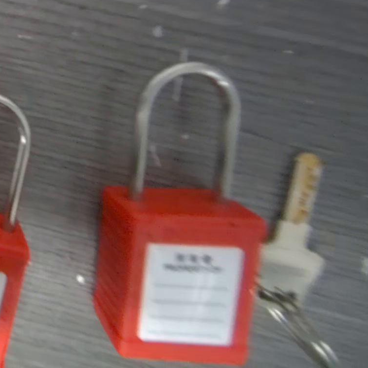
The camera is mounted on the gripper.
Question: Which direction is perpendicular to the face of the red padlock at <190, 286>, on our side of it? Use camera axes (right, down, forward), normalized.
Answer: (0.53, 0.37, -0.77)

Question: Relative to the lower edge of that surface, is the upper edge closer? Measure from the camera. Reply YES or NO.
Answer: YES

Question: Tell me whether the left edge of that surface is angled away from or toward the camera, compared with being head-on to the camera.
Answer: Toward the camera.

